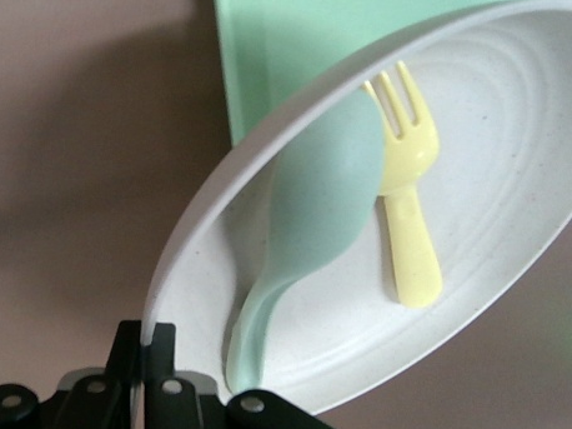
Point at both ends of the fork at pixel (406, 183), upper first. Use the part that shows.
(397, 62) and (414, 307)
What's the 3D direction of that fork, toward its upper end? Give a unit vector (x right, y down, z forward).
(-0.18, -0.73, -0.66)
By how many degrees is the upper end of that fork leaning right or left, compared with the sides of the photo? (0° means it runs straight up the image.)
4° left
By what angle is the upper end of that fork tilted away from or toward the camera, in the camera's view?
42° toward
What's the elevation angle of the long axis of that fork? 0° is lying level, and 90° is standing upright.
2°
